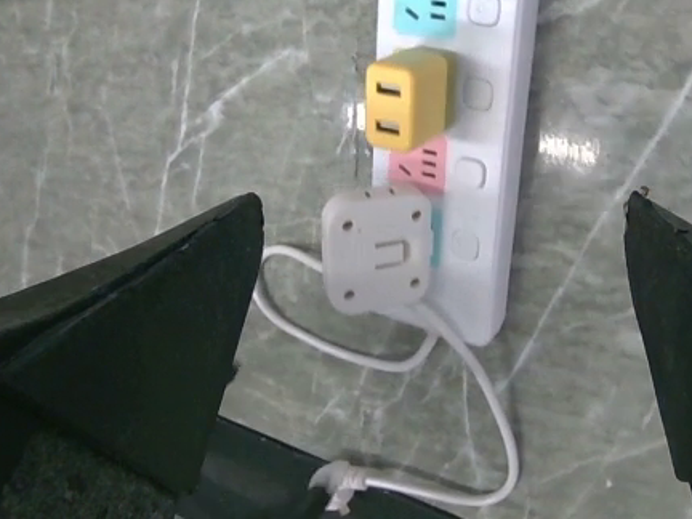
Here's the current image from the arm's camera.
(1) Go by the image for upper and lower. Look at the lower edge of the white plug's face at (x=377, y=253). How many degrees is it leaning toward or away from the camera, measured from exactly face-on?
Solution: away from the camera by 30°
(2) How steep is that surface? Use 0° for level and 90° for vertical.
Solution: 49°
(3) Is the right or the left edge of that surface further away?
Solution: the right edge
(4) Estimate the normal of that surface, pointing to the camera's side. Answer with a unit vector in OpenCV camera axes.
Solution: [0.27, 0.48, -0.83]
